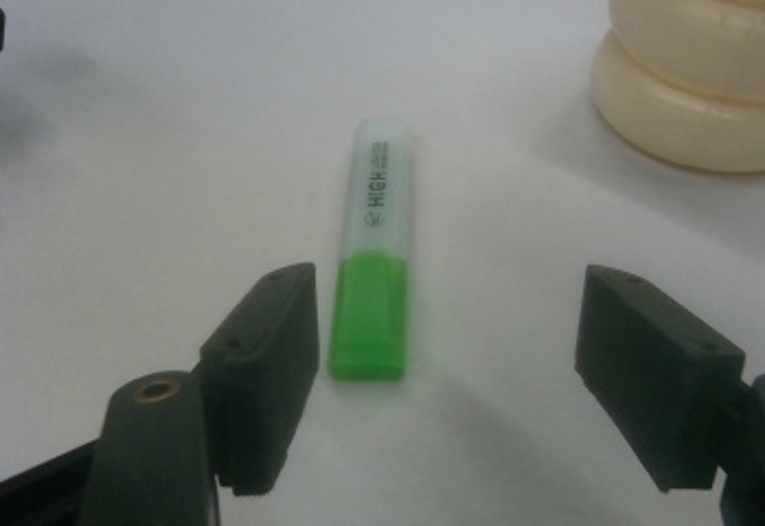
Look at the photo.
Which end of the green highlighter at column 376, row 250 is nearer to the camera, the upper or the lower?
the lower end
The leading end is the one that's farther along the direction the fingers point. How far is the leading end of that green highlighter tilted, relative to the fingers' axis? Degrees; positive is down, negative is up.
-35
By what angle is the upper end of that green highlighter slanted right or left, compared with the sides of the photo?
right by 5°
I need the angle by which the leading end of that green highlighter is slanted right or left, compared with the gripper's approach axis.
right by 2°
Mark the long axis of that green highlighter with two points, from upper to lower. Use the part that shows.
column 387, row 119 and column 364, row 379
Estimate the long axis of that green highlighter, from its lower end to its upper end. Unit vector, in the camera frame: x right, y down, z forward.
[0.06, -0.80, 0.60]
